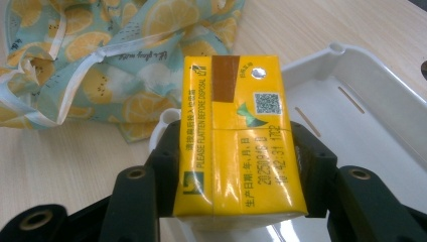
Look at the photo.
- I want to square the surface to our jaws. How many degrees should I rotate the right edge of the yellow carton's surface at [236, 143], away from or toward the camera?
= turn it away from the camera by 3 deg
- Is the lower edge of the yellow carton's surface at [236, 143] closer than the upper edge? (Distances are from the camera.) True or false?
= true
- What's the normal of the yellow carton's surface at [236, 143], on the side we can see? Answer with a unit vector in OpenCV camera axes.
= x=-0.04, y=-0.41, z=-0.91
